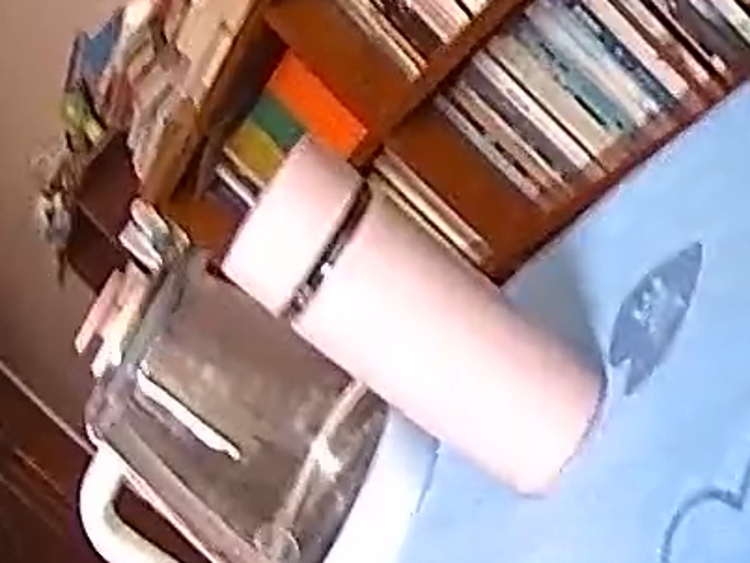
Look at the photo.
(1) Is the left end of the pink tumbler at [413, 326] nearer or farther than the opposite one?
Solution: nearer
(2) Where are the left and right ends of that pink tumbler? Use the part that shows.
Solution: [262, 189] and [573, 454]
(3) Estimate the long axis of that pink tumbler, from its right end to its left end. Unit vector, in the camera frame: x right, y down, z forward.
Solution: (-0.78, -0.61, -0.13)
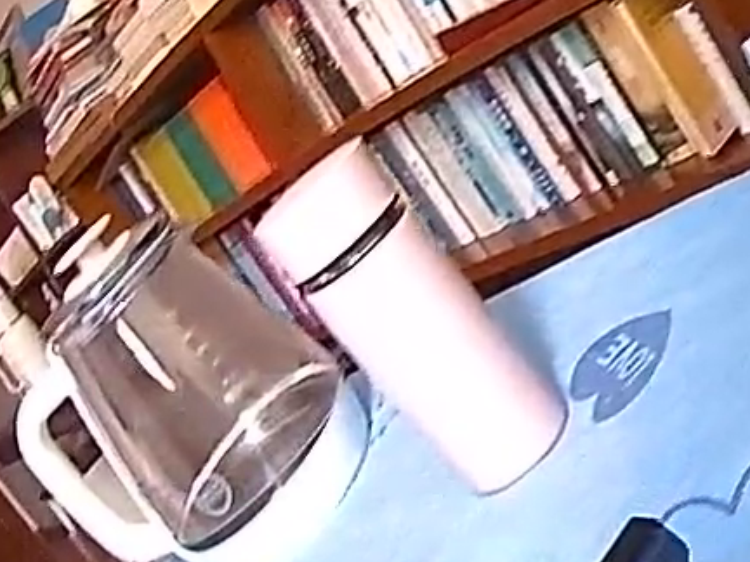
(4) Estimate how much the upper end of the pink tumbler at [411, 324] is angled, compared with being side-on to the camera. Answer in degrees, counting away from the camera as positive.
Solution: -16
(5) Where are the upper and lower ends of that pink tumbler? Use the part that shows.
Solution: [293, 181] and [538, 461]
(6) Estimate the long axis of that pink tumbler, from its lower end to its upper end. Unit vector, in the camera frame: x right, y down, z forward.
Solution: (-0.66, -0.72, -0.21)
